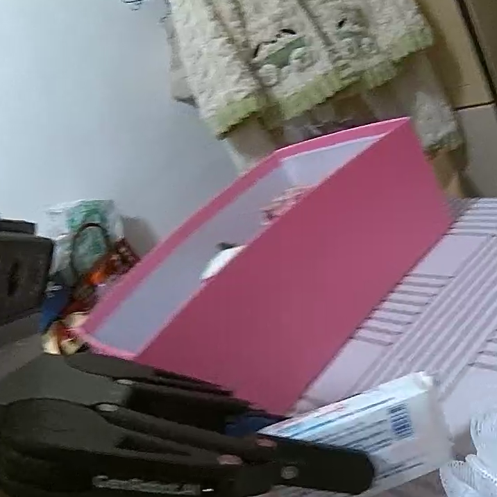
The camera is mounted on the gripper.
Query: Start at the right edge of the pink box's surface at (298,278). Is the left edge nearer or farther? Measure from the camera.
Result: nearer
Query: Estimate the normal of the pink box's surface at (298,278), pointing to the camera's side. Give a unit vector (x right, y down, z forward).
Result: [0.49, -0.03, -0.87]
